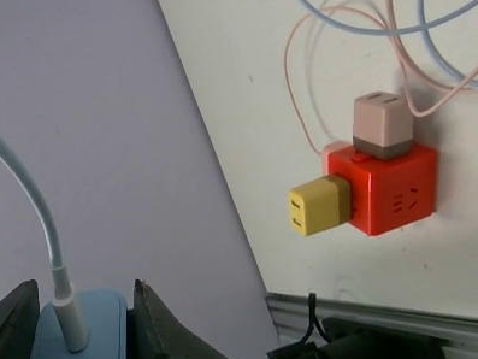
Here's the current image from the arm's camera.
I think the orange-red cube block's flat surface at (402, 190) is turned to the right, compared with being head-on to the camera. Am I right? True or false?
True.
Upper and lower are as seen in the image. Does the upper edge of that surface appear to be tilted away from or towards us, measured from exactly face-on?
Towards us.
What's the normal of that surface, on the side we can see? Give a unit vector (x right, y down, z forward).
[0.43, 0.31, -0.85]
